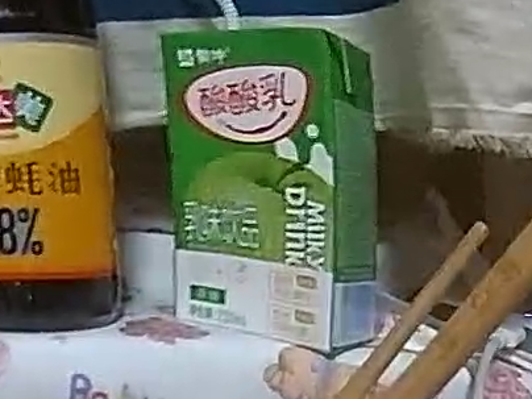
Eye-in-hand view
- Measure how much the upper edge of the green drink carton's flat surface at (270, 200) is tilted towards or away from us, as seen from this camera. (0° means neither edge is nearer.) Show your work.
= Normal (right, down, forward): (-0.47, -0.03, -0.88)
Result: 2° away from us
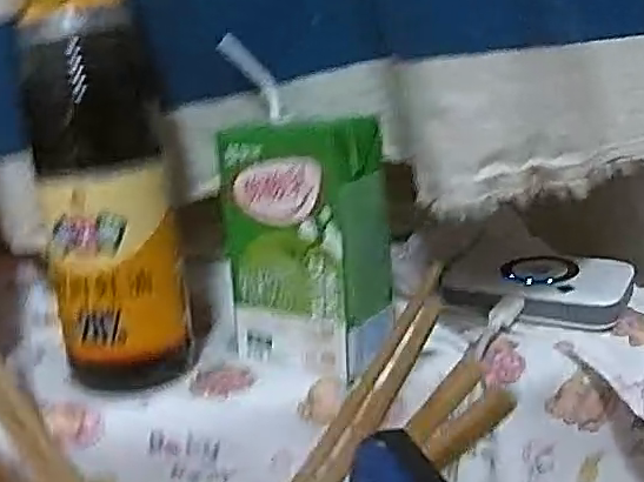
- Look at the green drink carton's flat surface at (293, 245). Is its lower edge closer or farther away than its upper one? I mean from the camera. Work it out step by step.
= Normal (right, down, forward): (-0.55, 0.24, -0.80)
Result: Farther away
